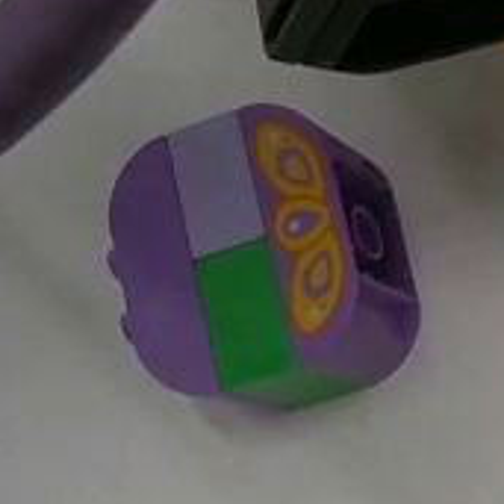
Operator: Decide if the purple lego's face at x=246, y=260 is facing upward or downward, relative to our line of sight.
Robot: Up.
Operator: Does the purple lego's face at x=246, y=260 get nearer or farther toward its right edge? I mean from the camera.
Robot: Nearer.
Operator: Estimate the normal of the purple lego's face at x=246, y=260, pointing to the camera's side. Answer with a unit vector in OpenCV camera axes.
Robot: (-0.55, -0.22, -0.81)
